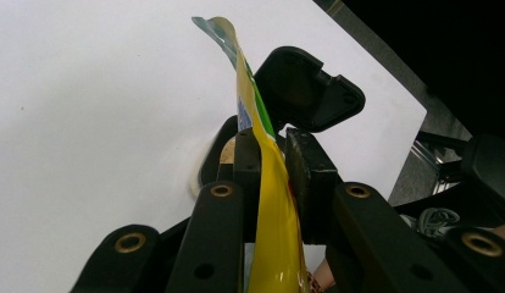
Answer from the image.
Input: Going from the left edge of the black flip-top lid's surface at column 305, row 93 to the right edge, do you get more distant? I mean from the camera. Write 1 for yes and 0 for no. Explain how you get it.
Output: Normal (right, down, forward): x=-0.36, y=0.84, z=-0.41
Result: 0
